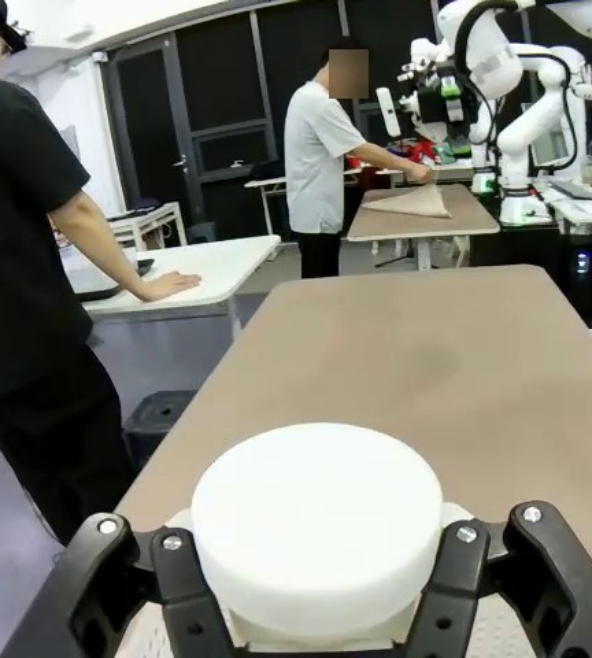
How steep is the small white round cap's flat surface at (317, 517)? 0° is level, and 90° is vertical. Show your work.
Normal (right, down, forward): x=-0.09, y=-0.91, z=-0.41
Up: x=-0.14, y=-0.92, z=-0.38
Result: 4°
